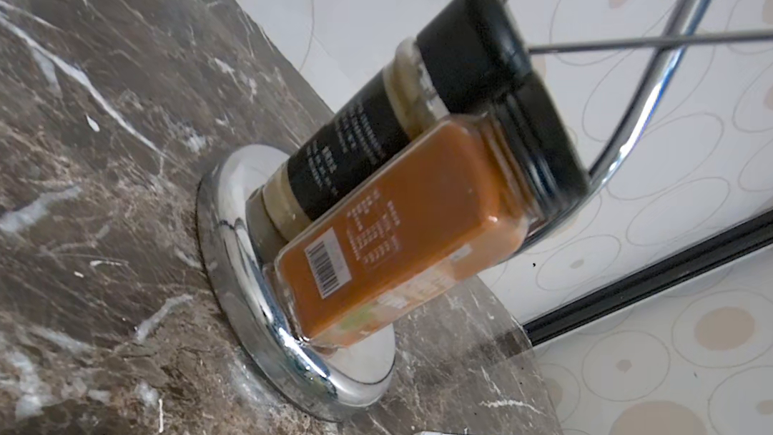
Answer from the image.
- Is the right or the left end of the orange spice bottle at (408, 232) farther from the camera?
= The left end
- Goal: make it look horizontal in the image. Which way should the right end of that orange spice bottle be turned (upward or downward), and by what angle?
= Turn it downward by 34 degrees
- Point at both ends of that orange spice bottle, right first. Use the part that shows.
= (564, 126) and (288, 314)
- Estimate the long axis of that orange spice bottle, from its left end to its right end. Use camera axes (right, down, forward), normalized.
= (0.83, -0.52, -0.20)
